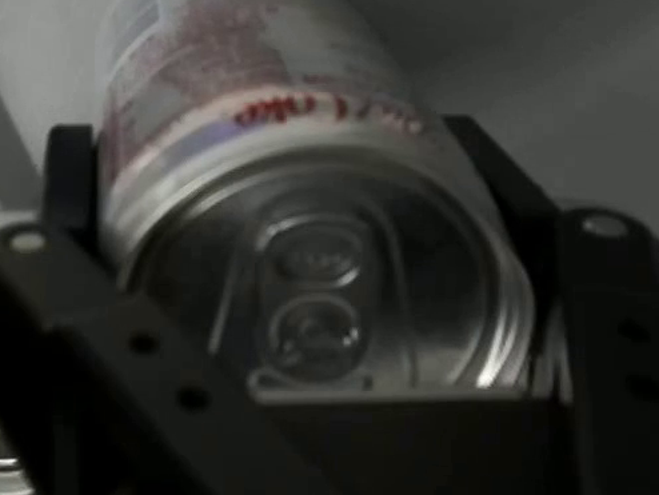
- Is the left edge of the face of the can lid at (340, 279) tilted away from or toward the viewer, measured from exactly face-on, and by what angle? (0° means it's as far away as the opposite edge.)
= 12 deg toward the viewer
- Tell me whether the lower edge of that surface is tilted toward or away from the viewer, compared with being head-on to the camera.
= away from the viewer
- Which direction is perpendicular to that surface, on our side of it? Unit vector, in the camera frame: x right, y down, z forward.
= [0.17, 0.51, -0.84]
